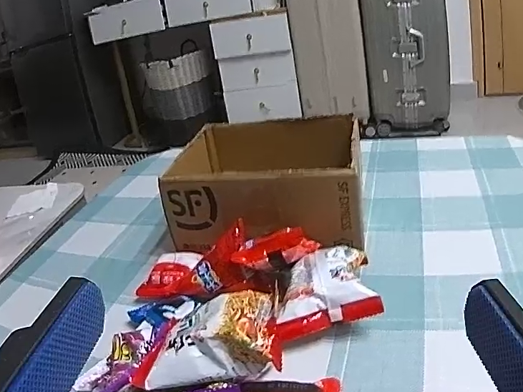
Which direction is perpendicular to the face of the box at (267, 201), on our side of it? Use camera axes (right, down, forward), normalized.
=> (-0.23, 0.49, -0.84)
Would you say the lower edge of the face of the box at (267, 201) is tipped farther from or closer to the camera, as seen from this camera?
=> Farther
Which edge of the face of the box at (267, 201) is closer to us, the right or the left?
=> Right
